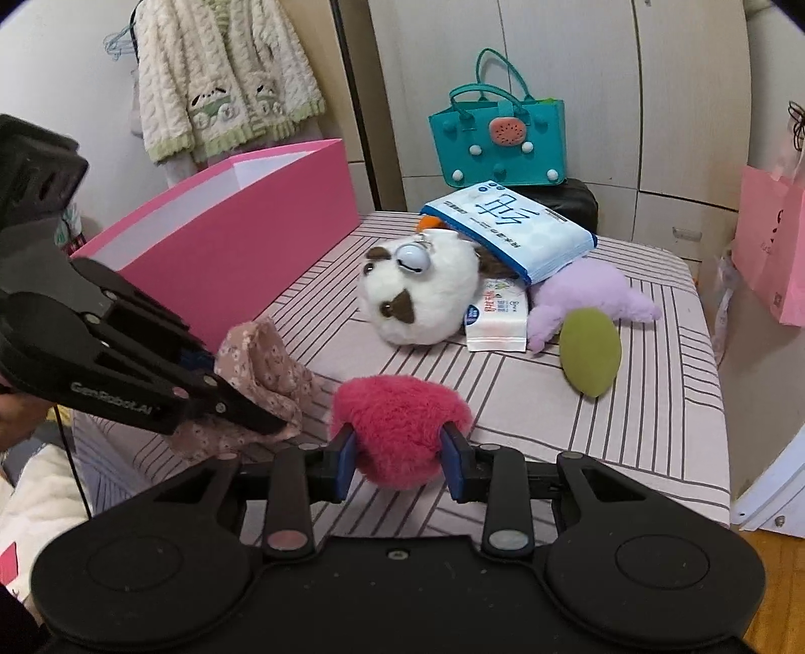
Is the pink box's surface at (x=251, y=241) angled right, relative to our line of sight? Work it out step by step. Normal (right, down, forward): [0.89, 0.18, -0.41]
Result: yes
